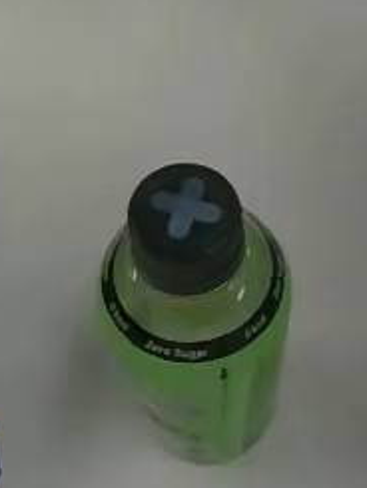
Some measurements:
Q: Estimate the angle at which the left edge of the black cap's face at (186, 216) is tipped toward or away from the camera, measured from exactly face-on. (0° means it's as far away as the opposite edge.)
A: Away from the camera by 4 degrees.
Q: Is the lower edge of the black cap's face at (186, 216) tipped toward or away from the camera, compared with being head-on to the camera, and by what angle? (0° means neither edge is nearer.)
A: Toward the camera by 26 degrees.
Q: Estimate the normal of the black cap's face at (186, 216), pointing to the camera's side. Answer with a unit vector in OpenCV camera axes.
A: (-0.07, -0.41, -0.91)
